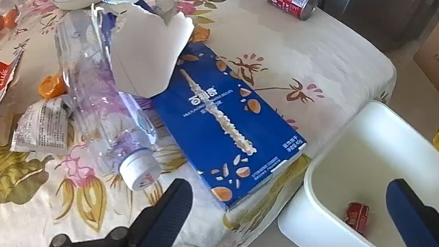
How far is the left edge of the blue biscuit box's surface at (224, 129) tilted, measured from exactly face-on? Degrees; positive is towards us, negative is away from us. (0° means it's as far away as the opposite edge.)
1

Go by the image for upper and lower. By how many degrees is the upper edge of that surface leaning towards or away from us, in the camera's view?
Away by 33 degrees.

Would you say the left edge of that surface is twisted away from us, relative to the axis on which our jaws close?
No.

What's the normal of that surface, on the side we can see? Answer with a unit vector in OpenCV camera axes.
x=0.00, y=-0.56, z=-0.83

